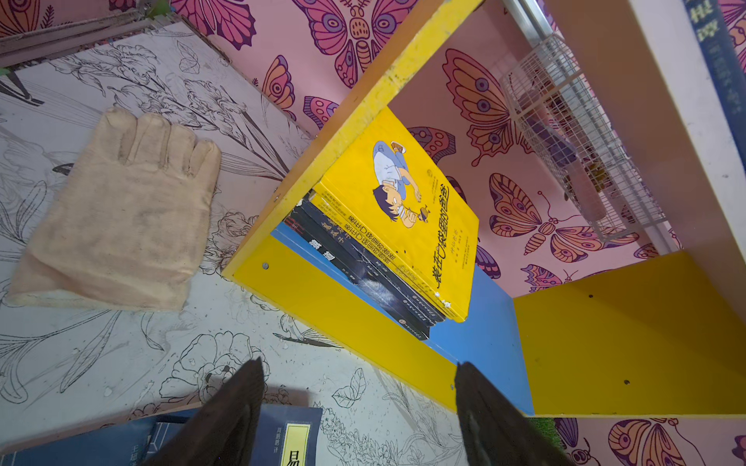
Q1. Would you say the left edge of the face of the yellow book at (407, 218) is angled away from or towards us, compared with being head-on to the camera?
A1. Towards.

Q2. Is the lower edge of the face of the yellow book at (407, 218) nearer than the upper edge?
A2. Yes.

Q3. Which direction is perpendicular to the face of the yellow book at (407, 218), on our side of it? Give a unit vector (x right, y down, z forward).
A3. [0.65, -0.27, -0.71]

